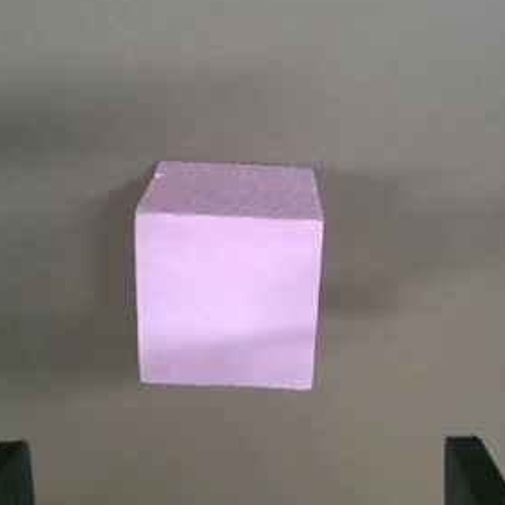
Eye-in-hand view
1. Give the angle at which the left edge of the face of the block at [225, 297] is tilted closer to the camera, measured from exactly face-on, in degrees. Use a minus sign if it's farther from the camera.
-2
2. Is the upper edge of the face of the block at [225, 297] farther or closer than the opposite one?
closer
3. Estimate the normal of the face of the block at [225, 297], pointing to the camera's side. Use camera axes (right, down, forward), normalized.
(0.00, 0.38, -0.92)
